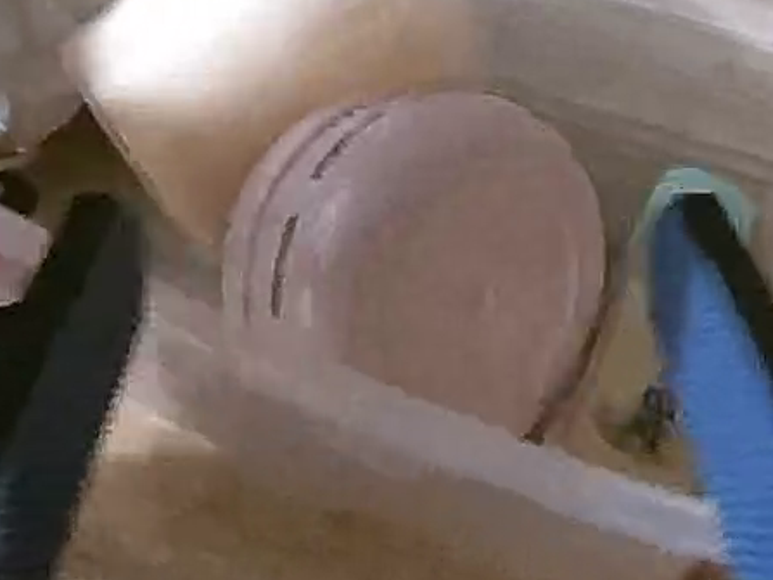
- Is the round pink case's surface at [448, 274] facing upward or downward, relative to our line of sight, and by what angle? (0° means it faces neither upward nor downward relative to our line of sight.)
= 5 degrees down
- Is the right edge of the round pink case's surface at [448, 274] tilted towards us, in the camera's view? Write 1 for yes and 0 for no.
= 0
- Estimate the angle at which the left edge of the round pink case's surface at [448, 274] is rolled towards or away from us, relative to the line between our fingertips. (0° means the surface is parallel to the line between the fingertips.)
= 34 degrees towards
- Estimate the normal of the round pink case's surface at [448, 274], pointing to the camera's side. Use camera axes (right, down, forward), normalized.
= [0.56, 0.09, -0.83]
